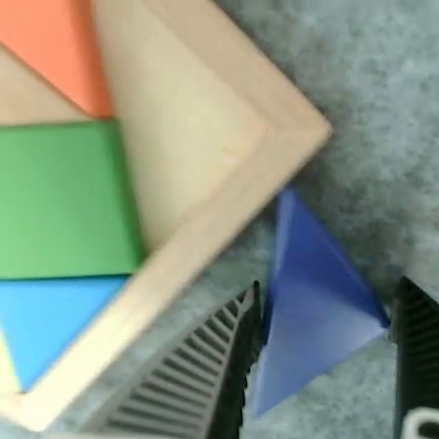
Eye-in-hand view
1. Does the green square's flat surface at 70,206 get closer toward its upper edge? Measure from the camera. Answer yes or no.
Yes
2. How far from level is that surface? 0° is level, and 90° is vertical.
2°
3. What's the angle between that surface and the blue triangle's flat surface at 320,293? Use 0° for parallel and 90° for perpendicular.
1°
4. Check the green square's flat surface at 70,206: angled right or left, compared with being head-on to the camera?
Left
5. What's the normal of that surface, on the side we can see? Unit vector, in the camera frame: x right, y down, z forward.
(-0.17, 0.35, -0.92)
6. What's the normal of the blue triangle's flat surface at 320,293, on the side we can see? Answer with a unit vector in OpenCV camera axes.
(-0.16, 0.36, -0.92)
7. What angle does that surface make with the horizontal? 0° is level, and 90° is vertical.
2°
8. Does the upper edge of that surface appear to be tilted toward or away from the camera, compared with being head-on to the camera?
Toward the camera
